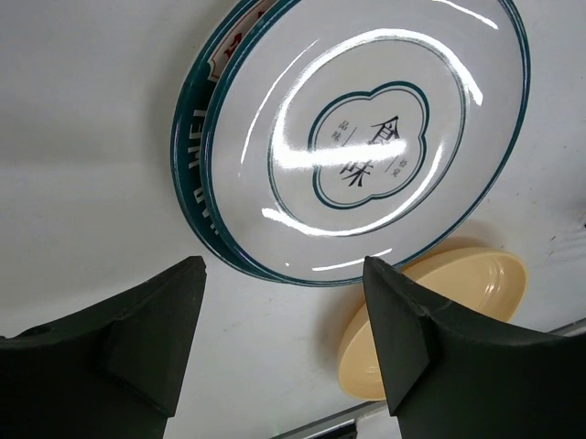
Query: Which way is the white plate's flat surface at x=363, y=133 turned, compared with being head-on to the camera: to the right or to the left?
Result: Right
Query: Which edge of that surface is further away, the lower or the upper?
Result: Lower
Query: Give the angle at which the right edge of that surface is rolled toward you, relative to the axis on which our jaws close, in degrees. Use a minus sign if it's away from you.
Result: -21
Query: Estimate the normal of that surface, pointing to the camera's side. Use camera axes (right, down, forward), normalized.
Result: x=0.36, y=0.54, z=-0.76
